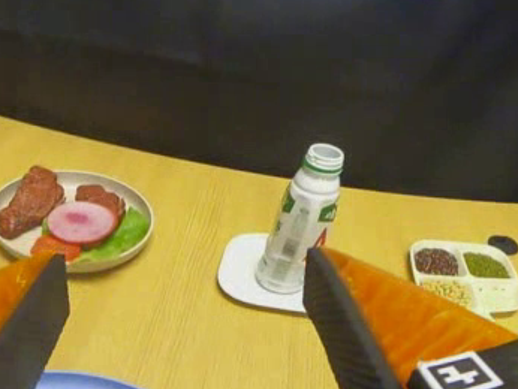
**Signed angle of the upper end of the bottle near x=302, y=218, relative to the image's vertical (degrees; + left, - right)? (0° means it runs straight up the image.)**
-23

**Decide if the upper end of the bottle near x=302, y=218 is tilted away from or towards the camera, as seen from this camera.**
Towards.

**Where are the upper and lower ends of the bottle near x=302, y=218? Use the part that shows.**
x=331, y=145 and x=270, y=290

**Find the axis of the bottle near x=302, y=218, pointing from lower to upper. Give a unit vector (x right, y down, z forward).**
x=0.23, y=-0.82, z=-0.52

